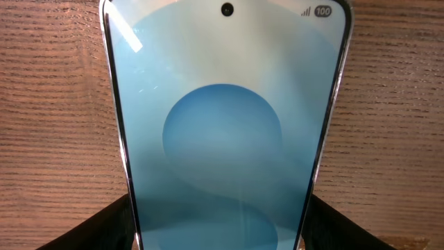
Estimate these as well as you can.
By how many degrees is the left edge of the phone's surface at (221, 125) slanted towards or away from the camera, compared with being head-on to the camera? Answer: 1° towards
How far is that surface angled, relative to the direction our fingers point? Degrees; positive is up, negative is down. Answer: 4
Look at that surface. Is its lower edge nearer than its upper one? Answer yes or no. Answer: no
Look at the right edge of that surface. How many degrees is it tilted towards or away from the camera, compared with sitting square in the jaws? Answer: 1° away
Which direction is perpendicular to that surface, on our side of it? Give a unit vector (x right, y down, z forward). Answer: (0.02, 0.37, -0.93)
